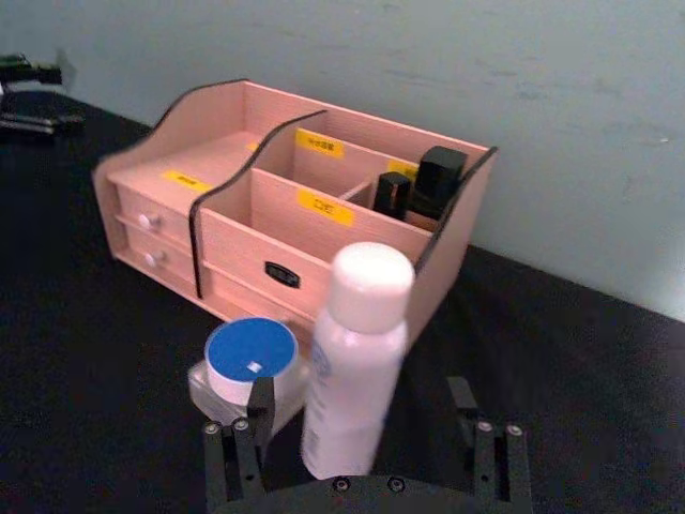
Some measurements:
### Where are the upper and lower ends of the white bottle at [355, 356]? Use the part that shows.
[374, 242] and [335, 482]

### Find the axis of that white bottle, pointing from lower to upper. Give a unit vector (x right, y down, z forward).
x=0.11, y=-0.87, z=-0.49

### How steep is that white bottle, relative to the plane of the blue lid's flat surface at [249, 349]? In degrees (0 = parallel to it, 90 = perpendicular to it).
86 deg

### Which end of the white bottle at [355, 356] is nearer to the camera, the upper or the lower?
upper

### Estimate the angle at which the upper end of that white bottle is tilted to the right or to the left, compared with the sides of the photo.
9 deg right

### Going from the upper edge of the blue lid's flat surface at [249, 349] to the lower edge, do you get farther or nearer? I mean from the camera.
nearer

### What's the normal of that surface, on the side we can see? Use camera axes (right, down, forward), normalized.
x=0.08, y=-0.83, z=-0.55

